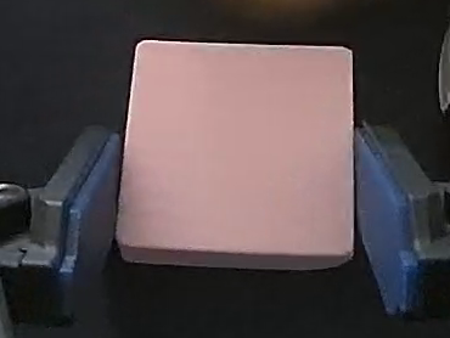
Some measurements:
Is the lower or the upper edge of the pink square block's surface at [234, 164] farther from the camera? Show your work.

Normal (right, down, forward): [-0.06, -0.25, -0.97]
Result: Upper.

